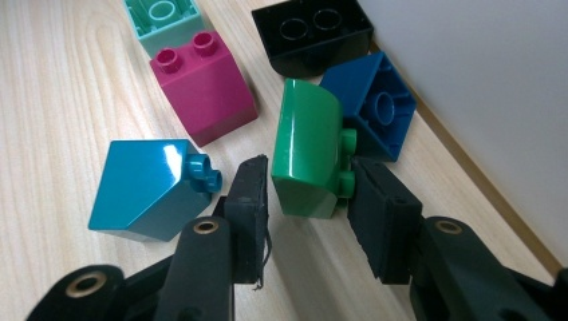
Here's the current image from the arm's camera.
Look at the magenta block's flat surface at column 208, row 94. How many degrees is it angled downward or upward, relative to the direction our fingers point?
down by 1°

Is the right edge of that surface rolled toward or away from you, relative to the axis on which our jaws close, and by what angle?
away by 17°

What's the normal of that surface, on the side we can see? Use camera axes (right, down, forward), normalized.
[0.30, 0.31, -0.90]

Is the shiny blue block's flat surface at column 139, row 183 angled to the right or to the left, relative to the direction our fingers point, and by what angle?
left by 4°

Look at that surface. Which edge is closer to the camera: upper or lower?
lower

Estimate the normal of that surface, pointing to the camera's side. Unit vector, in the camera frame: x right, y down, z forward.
[-0.05, -0.38, -0.92]

